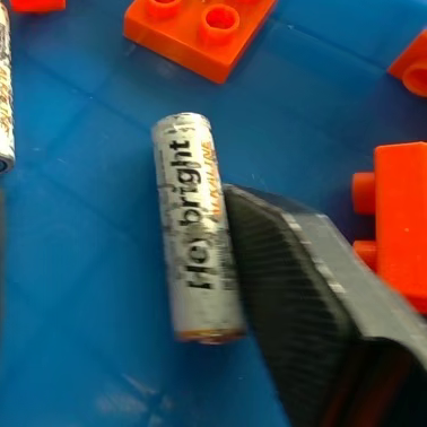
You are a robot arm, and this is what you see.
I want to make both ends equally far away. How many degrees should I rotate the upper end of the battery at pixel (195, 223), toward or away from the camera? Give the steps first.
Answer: Ends: upper (179, 113); lower (211, 343)
Axis, lower to upper (right, down, forward): (-0.13, -0.96, 0.24)
Result: Turn it 14 degrees toward the camera.
